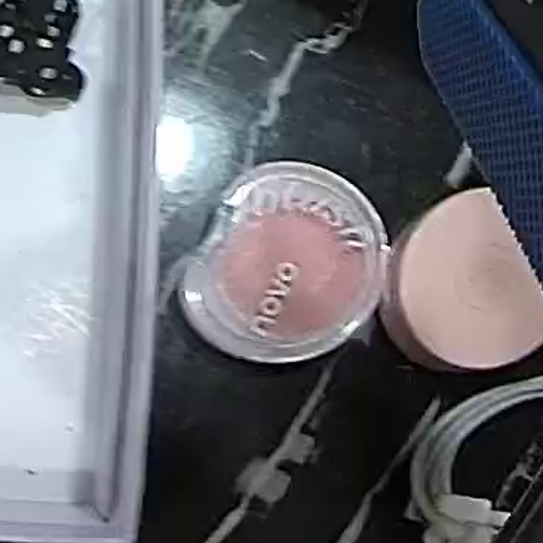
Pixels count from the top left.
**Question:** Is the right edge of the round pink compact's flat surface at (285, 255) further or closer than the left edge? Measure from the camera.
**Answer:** Further.

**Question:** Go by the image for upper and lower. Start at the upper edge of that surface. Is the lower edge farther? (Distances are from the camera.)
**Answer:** No.

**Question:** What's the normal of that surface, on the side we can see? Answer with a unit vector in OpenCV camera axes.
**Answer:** [0.22, -0.12, -0.97]

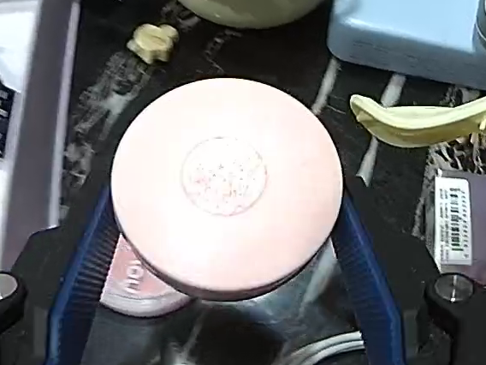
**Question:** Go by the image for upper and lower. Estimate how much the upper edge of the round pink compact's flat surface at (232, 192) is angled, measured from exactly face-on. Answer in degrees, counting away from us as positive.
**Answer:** 18

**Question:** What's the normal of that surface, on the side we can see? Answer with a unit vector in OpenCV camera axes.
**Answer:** [0.06, -0.33, -0.94]

